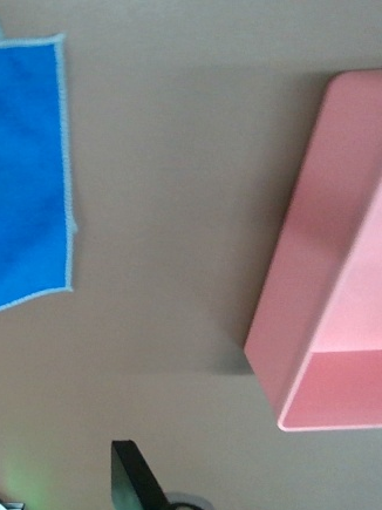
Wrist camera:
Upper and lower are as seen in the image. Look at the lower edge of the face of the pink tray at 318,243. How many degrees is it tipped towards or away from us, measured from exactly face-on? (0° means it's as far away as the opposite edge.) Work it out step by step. Normal (right, down, forward): [-0.95, -0.01, -0.30]
Result: Towards us by 2 degrees.
